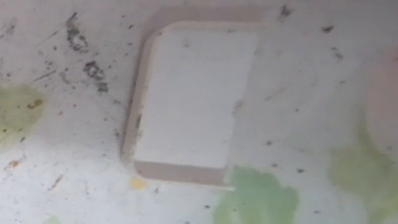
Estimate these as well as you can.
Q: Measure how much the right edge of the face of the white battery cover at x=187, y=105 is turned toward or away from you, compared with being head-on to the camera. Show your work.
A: Normal (right, down, forward): (0.46, 0.08, -0.88)
Result: away by 27 degrees
